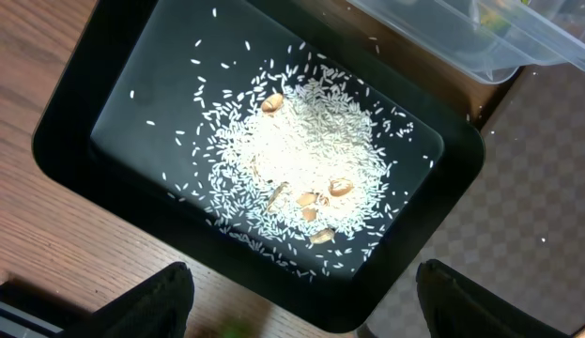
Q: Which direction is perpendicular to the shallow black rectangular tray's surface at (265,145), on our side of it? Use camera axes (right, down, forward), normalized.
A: x=-0.02, y=0.20, z=-0.98
